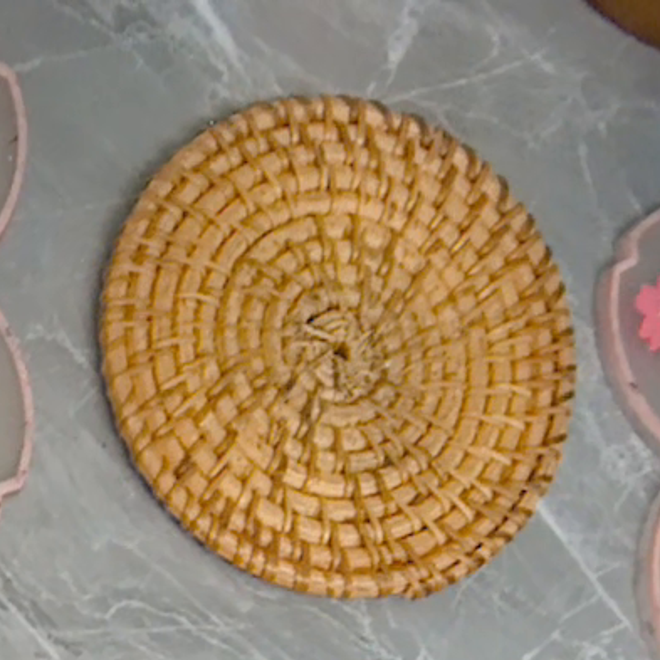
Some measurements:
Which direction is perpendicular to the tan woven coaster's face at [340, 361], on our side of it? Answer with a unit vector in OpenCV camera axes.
x=0.47, y=-0.51, z=-0.72
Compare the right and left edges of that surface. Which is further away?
The right edge.
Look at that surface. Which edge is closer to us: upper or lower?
The lower edge.
